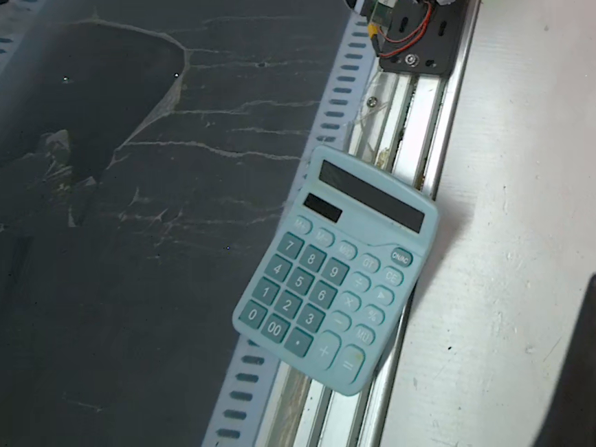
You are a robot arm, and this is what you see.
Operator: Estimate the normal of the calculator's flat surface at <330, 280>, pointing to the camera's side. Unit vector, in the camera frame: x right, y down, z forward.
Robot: [-0.56, 0.03, -0.83]
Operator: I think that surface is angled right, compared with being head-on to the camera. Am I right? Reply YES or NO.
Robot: NO
